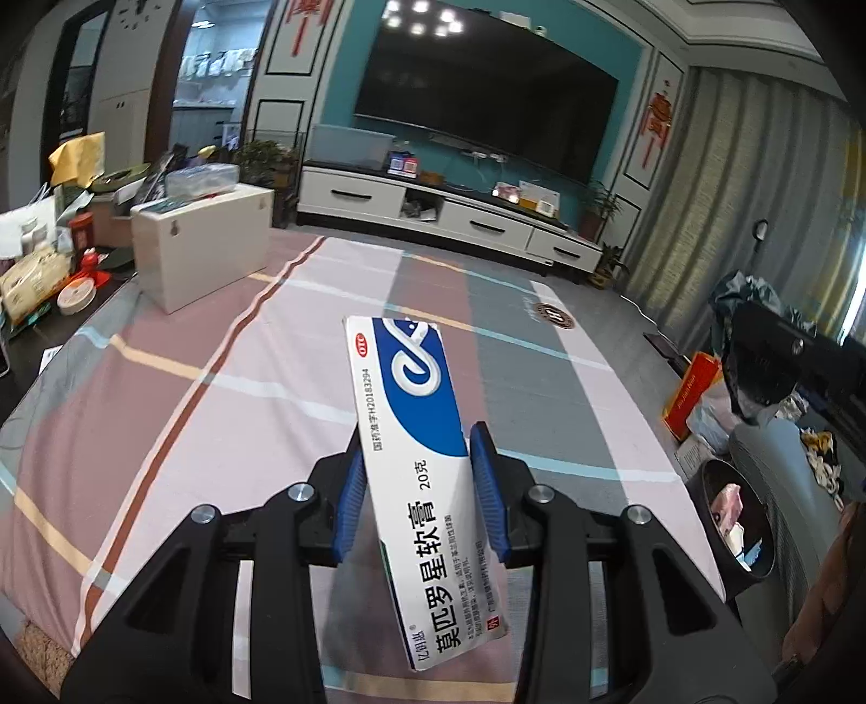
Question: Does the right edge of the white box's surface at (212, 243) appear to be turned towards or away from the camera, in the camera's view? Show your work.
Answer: Normal (right, down, forward): (0.90, 0.41, -0.14)
Result: Away from the camera

